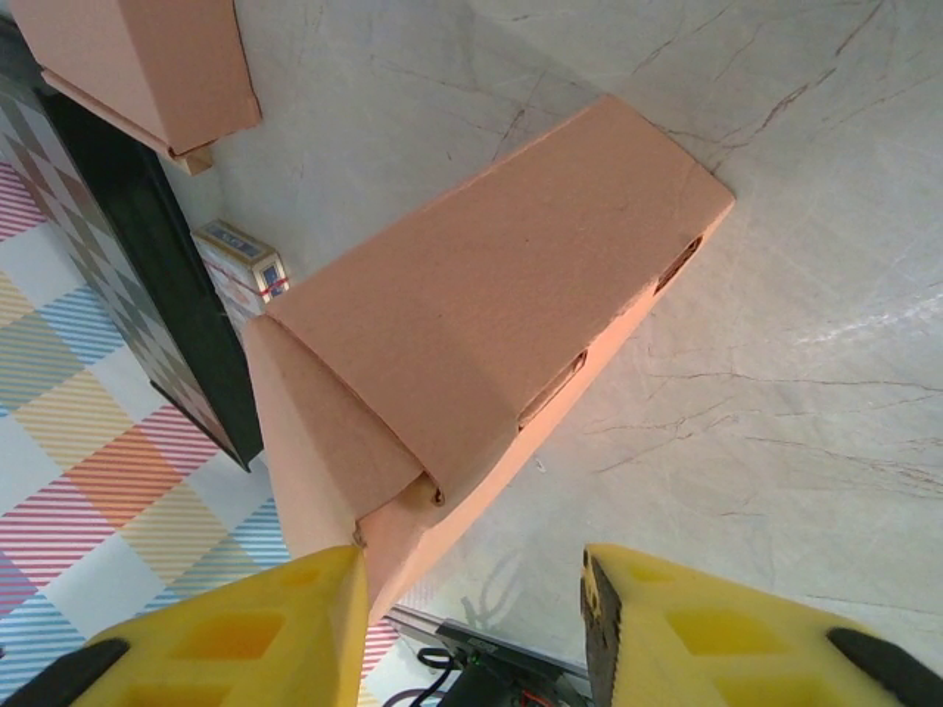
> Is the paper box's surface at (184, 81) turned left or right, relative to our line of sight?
Right.
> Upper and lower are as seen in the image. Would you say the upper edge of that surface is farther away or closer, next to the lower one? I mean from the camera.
Closer.
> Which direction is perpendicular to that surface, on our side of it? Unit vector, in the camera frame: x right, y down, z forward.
(0.74, 0.55, -0.39)
